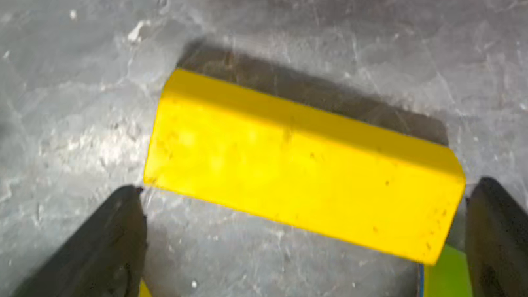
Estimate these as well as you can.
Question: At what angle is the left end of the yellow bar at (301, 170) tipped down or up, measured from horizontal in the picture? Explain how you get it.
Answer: Ends: left (151, 124); right (461, 218)
Result: 17° up.

